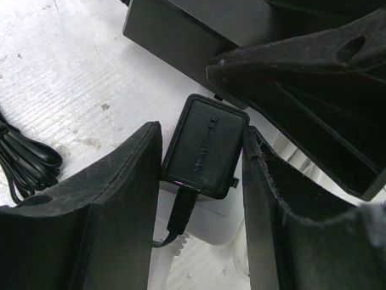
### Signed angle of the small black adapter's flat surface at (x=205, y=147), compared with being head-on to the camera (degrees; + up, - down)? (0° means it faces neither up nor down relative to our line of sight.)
8

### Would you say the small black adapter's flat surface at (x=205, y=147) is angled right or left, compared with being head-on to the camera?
Right

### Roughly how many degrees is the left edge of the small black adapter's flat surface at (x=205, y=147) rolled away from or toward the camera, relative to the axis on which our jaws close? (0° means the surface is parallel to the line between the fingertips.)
11° toward the camera

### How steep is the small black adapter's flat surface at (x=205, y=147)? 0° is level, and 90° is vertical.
11°

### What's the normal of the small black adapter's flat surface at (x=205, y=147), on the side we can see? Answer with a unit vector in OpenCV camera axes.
(0.13, -0.15, -0.98)

